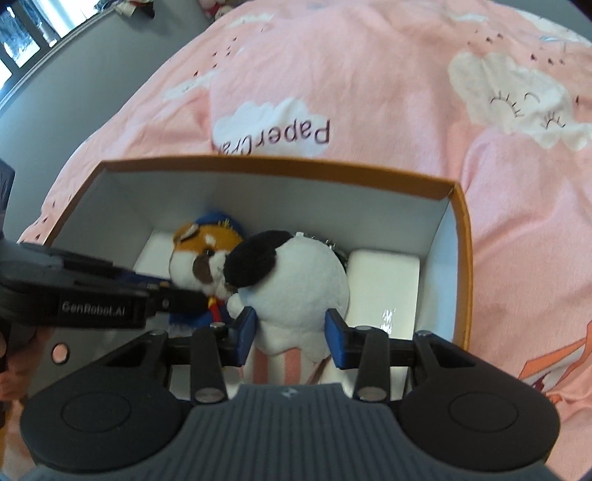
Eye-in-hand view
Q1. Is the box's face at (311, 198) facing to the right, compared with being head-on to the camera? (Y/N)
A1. N

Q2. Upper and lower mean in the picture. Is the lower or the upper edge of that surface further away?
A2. the lower edge

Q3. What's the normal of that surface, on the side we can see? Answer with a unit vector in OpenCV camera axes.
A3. [-0.30, 0.79, -0.53]

